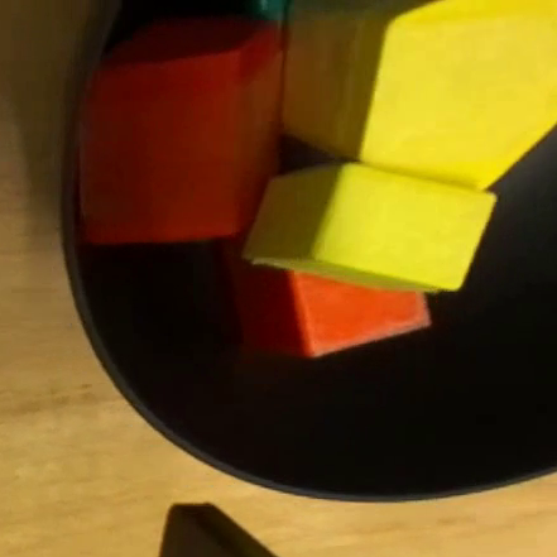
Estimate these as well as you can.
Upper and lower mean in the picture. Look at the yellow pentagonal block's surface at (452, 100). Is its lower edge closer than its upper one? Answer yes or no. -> No
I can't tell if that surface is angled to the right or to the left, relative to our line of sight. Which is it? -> Right
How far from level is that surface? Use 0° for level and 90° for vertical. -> 4°
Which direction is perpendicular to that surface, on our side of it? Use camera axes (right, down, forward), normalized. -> (0.35, 0.38, -0.85)
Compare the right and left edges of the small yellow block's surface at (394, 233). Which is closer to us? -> Left
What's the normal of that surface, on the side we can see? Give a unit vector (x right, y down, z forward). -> (0.39, 0.04, -0.92)
